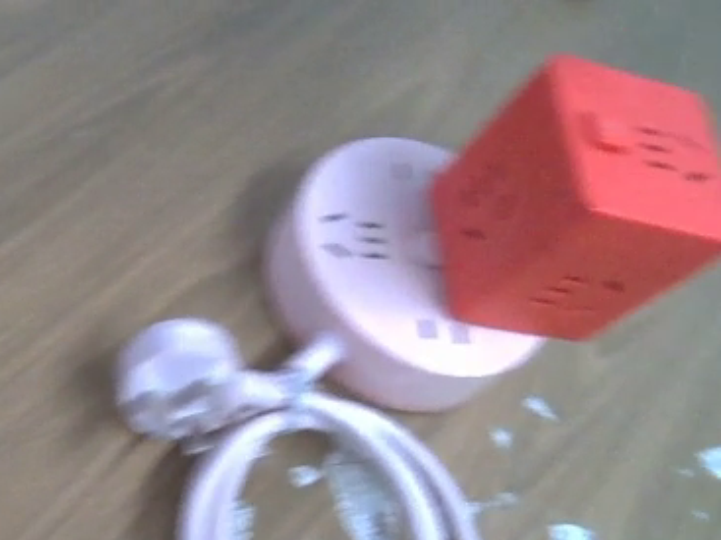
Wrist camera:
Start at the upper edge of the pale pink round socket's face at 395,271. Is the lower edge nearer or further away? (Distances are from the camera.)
nearer
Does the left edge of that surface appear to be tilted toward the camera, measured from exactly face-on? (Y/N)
Y
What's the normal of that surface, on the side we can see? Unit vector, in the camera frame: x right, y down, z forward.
(0.47, -0.55, -0.69)
